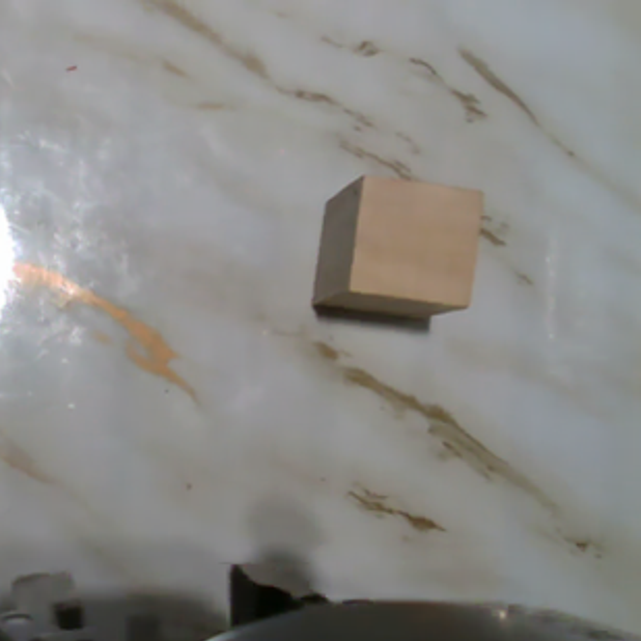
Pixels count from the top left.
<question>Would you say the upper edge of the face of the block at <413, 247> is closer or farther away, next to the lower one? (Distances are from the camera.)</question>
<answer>farther away</answer>
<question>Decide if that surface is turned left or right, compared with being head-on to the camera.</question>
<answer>right</answer>
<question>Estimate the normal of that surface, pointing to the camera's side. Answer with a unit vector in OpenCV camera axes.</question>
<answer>(0.37, -0.07, -0.93)</answer>
